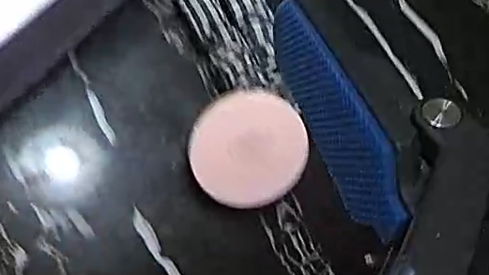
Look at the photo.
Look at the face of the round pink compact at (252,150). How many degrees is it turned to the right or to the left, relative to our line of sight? 11° right
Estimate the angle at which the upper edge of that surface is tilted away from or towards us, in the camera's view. 13° towards
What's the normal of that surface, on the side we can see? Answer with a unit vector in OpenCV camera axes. x=0.18, y=0.19, z=-0.96
